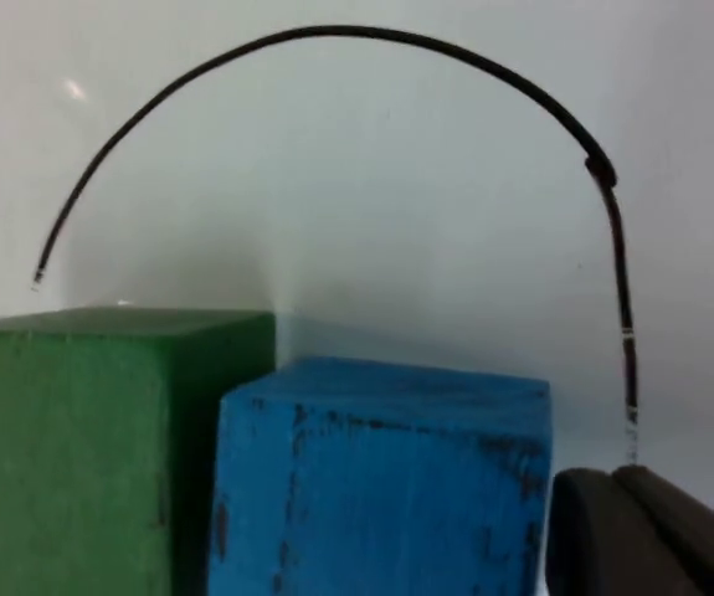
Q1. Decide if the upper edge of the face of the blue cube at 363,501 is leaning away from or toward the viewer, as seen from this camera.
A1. Toward.

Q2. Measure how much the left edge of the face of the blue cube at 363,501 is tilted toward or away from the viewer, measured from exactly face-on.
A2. Away by 13 deg.

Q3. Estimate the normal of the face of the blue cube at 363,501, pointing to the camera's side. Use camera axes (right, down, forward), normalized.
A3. [-0.22, 0.09, -0.97]

